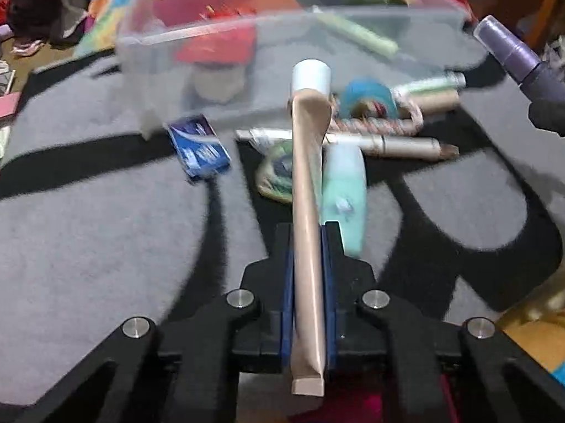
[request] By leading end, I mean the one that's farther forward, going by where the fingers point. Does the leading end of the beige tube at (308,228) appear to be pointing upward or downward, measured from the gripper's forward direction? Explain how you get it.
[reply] Ends: upper (310,59); lower (305,395)
Axis, lower to upper (right, down, forward): (0.06, -0.81, 0.58)
Fingers: (0.06, -0.44, 0.90)
Result: Up
